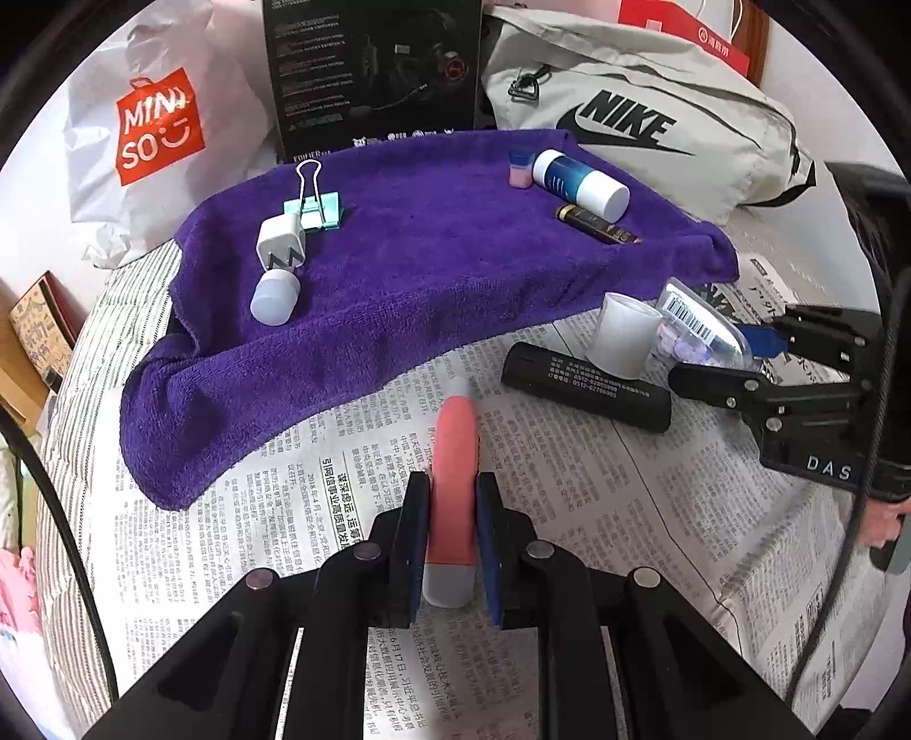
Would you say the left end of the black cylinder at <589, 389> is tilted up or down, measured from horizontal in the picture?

up

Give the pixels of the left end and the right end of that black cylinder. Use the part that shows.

<504, 361> and <672, 419>

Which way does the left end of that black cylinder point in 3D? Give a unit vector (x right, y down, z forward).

x=-0.94, y=-0.30, z=0.17

